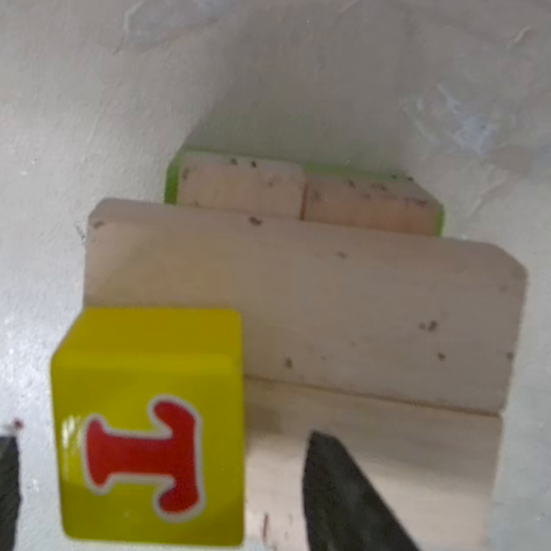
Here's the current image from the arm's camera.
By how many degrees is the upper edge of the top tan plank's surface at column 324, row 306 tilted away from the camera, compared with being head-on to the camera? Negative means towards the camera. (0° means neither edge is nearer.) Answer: -22
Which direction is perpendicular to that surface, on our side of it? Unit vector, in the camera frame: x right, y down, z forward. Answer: (0.04, 0.33, -0.94)
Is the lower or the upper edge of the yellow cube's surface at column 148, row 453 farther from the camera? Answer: lower
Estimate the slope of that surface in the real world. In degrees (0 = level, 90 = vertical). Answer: 3 degrees
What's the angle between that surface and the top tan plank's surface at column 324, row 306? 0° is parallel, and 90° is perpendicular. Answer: 2 degrees
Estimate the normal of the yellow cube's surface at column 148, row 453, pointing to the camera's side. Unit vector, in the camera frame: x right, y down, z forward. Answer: (0.07, 0.32, -0.94)
